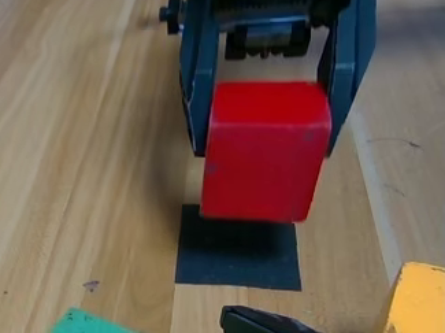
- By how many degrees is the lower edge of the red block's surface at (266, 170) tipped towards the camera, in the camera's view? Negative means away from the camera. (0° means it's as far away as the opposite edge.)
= -25
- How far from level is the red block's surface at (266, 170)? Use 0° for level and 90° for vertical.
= 80 deg
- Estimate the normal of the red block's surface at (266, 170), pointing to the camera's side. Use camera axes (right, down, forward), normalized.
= x=-0.02, y=0.41, z=-0.91
